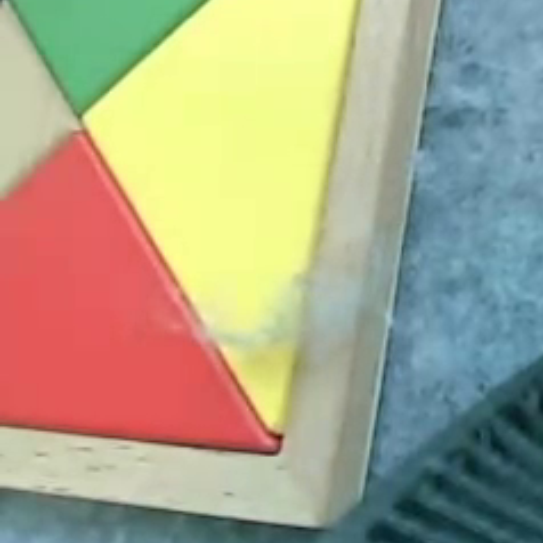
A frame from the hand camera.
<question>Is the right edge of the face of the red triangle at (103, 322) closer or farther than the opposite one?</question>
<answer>Closer</answer>
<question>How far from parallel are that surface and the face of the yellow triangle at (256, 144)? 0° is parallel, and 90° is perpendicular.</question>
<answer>1°</answer>
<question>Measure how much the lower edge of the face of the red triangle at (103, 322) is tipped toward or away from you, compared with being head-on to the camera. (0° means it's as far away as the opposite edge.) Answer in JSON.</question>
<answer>{"direction": "toward", "degrees": 9}</answer>
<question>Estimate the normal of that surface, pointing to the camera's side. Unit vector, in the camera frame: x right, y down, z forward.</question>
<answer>x=-0.60, y=-0.14, z=-0.79</answer>
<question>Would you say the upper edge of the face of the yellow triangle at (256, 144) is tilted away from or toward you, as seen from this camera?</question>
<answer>Away</answer>
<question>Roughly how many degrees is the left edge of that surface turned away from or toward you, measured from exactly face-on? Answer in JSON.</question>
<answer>{"direction": "away", "degrees": 38}</answer>
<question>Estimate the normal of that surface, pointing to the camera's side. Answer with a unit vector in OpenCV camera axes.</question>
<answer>x=-0.59, y=-0.15, z=-0.79</answer>
